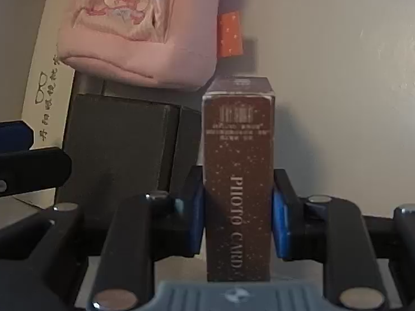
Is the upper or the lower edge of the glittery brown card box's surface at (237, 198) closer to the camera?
Upper

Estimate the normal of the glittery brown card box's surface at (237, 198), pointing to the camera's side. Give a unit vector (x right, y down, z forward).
x=-0.09, y=0.28, z=-0.96

